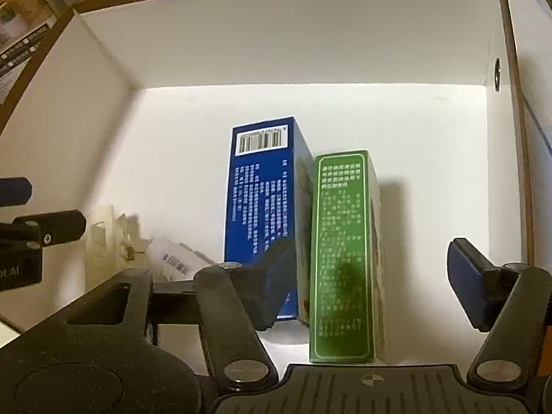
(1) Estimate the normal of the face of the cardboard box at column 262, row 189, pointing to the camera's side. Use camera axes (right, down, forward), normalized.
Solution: (-0.32, -0.43, -0.85)
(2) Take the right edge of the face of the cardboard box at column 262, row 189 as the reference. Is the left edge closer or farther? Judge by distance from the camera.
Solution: Farther
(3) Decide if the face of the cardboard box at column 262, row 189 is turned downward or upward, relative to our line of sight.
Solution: Up
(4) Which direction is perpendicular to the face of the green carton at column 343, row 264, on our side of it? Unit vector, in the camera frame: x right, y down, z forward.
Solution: (-0.26, -0.43, -0.86)
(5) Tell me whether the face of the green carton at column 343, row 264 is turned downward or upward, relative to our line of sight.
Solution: Up
